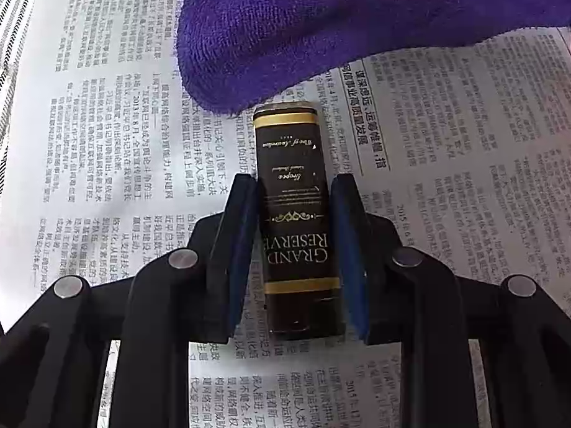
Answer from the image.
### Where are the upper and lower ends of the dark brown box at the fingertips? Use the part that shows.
(286, 103) and (304, 339)

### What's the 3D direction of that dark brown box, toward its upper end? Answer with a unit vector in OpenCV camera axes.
[-0.06, -0.98, 0.20]

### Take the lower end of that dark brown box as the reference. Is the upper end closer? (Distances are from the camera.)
no

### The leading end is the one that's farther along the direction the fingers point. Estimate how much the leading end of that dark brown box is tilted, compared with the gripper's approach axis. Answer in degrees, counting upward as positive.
45

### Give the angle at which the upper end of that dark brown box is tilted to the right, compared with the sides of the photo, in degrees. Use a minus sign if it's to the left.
-4

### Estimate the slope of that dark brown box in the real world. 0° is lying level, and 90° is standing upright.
1°

